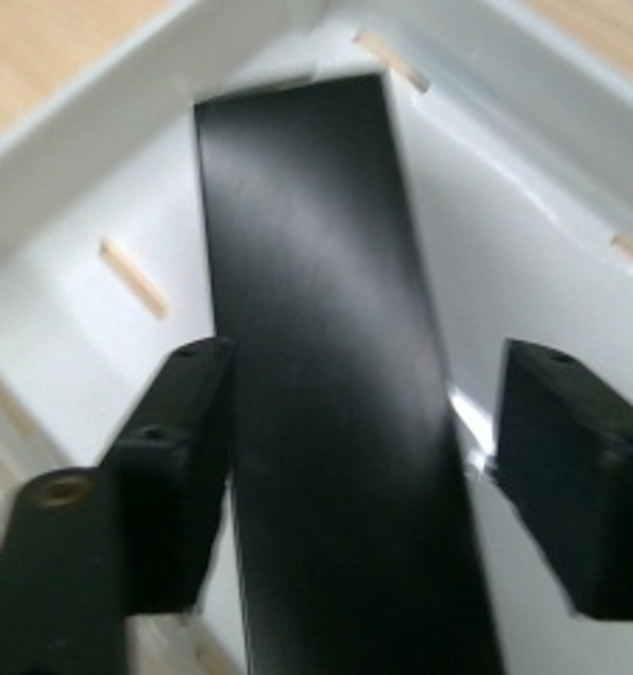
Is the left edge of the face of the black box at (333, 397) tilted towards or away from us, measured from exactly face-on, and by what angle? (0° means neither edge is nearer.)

away from us by 4 deg

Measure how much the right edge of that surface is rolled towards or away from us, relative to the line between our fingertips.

towards us by 7 deg

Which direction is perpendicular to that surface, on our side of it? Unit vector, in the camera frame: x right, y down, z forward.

(-0.10, -0.20, -0.97)

